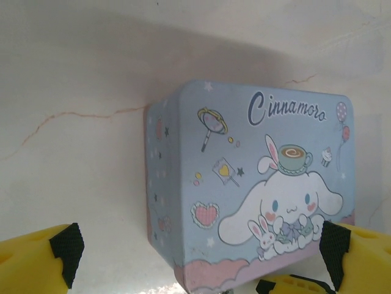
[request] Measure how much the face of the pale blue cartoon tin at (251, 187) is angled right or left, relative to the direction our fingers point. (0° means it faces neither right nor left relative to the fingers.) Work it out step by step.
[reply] Normal (right, down, forward): [0.48, -0.01, -0.88]
Fingers: [0.01, -0.45, 0.89]
Result: 33° right.
